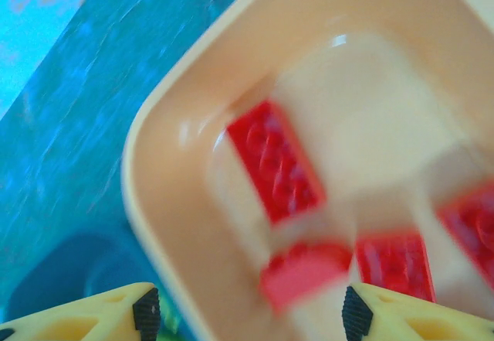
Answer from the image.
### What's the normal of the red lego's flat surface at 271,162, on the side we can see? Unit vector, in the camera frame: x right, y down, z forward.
[-0.36, 0.13, -0.92]

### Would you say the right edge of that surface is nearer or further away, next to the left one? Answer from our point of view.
Nearer.

